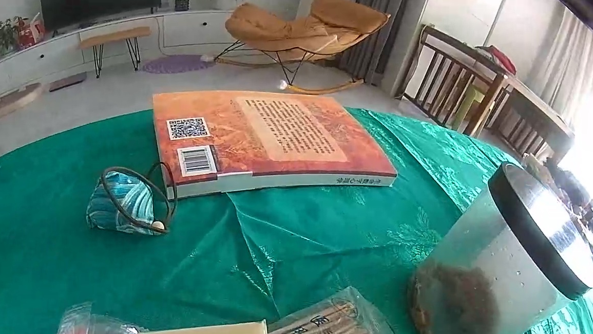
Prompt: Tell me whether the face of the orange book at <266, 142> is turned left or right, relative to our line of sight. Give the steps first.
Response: Normal (right, down, forward): (0.25, -0.76, -0.60)
Result: right

